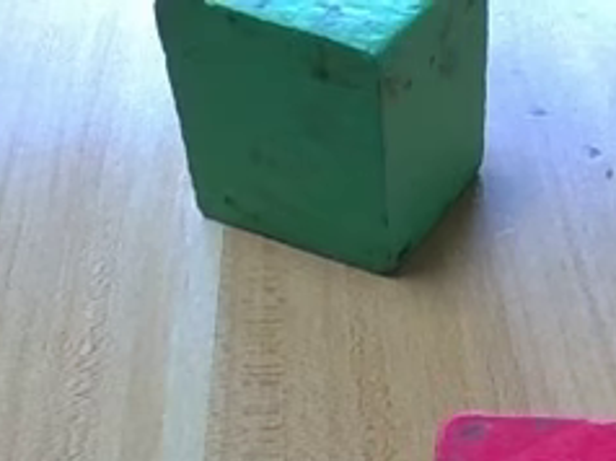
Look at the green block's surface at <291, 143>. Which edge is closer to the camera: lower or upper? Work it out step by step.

Normal (right, down, forward): (-0.50, 0.51, -0.70)
Result: The upper edge

